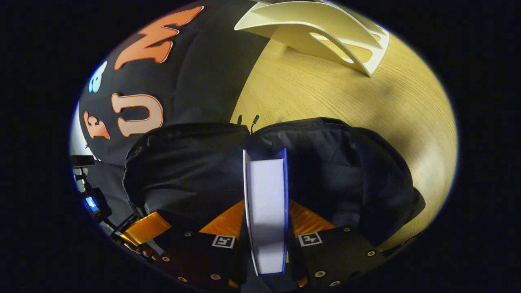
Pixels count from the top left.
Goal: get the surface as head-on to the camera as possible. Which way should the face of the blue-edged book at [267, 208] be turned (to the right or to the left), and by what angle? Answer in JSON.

{"turn": "right", "degrees": 2}

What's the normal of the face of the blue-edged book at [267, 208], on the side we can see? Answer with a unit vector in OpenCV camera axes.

x=-0.08, y=-0.23, z=-0.97

